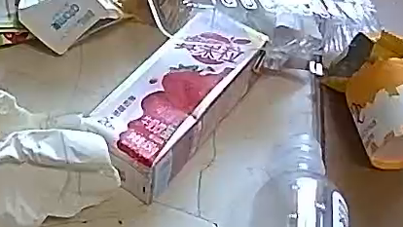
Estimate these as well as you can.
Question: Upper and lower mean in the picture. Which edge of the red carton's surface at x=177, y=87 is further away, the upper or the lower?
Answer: upper

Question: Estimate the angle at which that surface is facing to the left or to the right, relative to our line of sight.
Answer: 7° right

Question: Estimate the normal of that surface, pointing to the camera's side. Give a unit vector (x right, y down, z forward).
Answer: [0.12, -0.64, -0.76]

